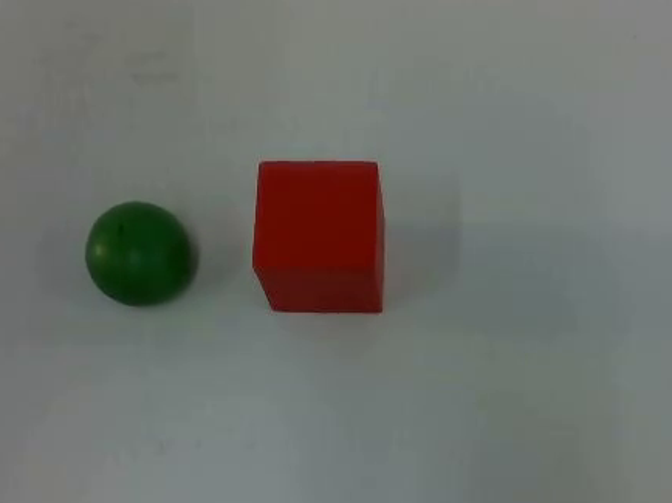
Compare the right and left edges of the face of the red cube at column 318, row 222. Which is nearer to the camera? the right edge
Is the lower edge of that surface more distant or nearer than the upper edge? nearer
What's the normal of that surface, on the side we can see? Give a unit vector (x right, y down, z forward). (-0.15, -0.41, -0.90)
